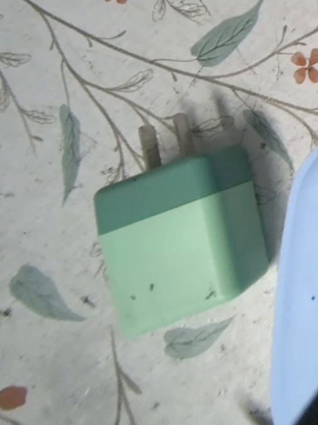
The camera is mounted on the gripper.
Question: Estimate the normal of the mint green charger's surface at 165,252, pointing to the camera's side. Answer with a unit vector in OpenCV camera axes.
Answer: (-0.58, 0.18, -0.80)

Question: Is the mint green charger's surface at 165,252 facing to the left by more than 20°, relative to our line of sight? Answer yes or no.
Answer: Yes.

